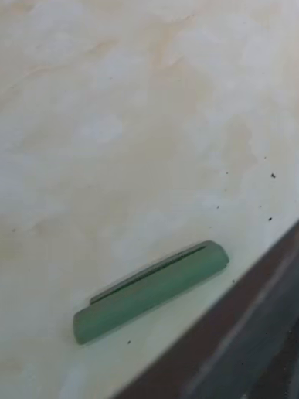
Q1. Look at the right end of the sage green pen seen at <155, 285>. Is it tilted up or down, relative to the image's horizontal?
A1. up

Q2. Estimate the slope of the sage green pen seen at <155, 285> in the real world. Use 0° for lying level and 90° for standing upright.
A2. 2 deg

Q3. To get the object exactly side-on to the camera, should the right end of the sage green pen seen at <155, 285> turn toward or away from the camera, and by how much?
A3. turn it away from the camera by 6 deg

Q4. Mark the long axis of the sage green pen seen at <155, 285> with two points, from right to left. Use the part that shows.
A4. <225, 247> and <73, 329>

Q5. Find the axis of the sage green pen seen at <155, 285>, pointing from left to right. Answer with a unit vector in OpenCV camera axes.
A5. [0.94, -0.34, -0.10]

